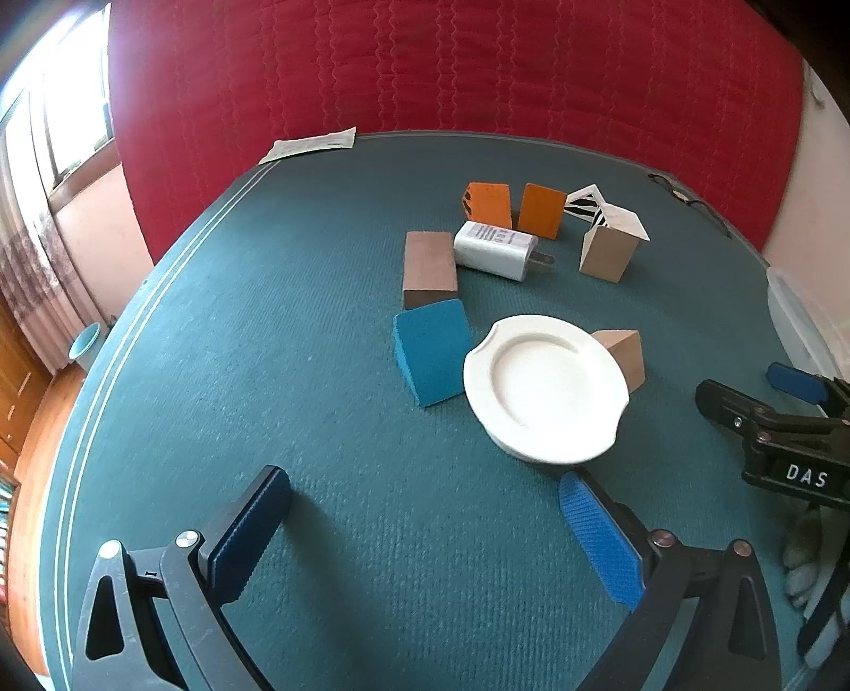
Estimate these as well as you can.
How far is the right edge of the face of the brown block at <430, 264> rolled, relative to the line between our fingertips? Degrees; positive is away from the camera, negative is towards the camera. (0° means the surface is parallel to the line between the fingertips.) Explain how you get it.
Normal (right, down, forward): x=-0.01, y=-0.64, z=-0.77
Line between the fingertips: x=1.00, y=0.01, z=0.01
Result: -1
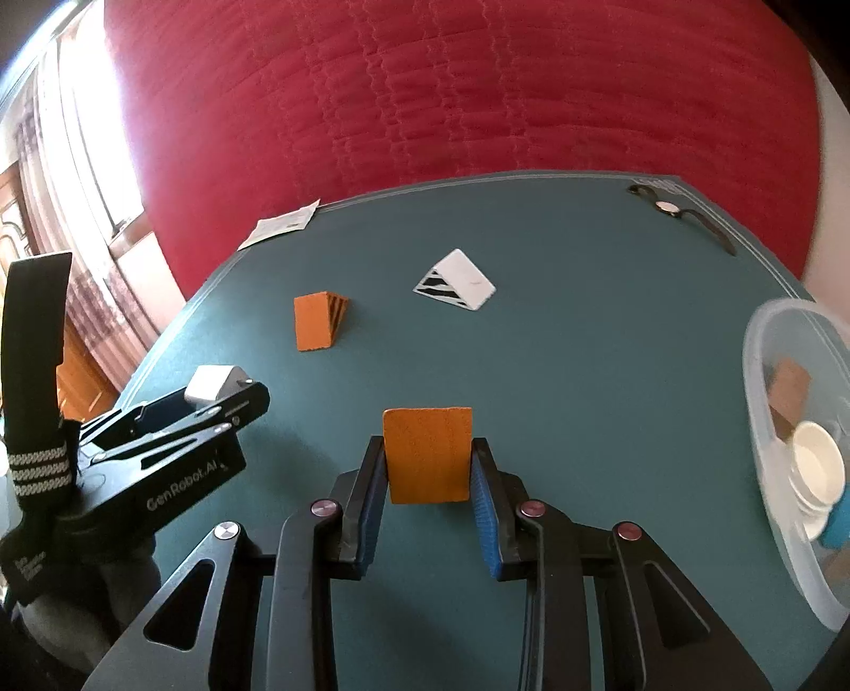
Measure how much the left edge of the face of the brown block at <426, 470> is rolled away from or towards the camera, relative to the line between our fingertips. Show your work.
Normal (right, down, forward): x=0.02, y=0.10, z=-0.99
Line between the fingertips: x=1.00, y=0.00, z=0.00
Result: Towards by 1°.
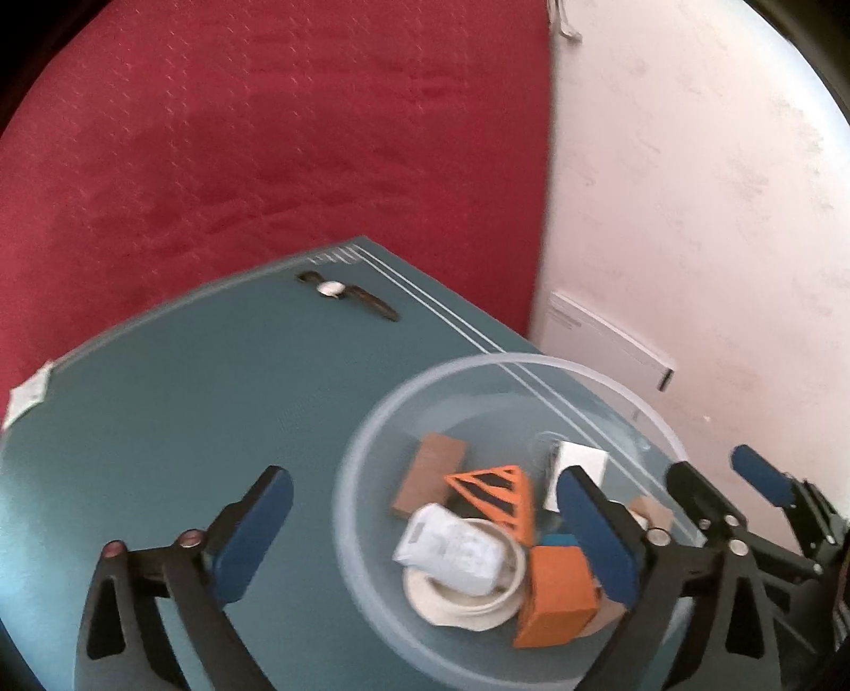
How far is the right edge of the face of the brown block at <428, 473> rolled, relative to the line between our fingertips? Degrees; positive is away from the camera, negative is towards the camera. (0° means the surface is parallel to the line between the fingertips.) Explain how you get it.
Normal (right, down, forward): x=-0.01, y=-0.79, z=-0.61
Line between the fingertips: x=1.00, y=0.01, z=0.01
Result: -1
